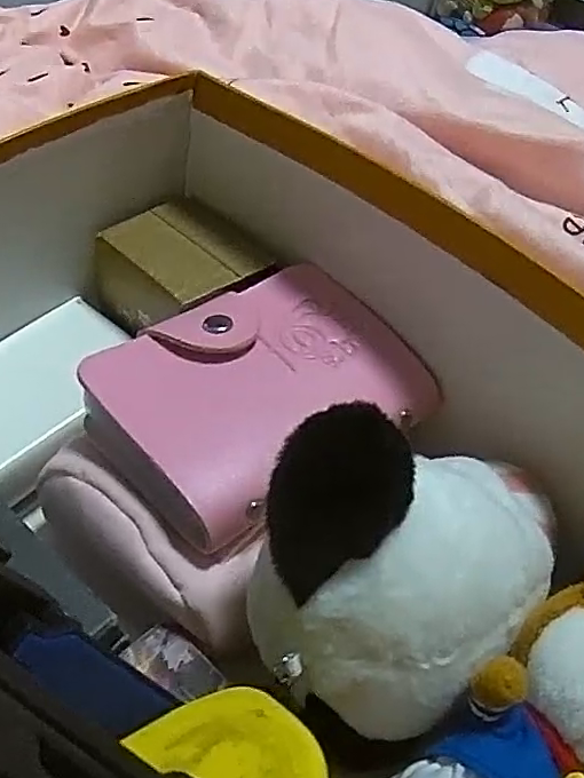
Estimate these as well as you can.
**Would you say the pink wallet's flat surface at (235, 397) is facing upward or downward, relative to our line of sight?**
upward

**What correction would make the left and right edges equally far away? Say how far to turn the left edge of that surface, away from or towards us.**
turn it away from us by 10°

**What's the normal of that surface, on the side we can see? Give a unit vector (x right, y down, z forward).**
(0.19, -0.65, -0.74)

